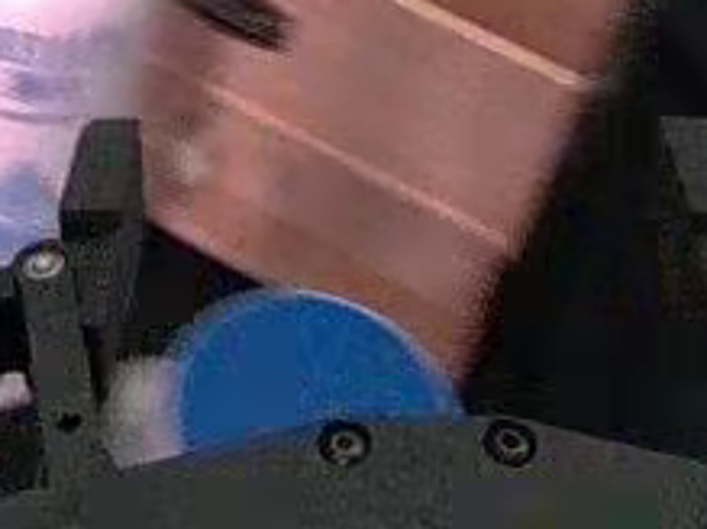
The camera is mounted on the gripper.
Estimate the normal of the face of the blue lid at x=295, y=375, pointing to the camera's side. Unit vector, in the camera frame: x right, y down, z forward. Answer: (0.29, -0.60, -0.74)
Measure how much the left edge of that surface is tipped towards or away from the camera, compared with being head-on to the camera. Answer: Towards the camera by 18 degrees.
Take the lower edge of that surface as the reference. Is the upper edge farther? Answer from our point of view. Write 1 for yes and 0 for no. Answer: 1
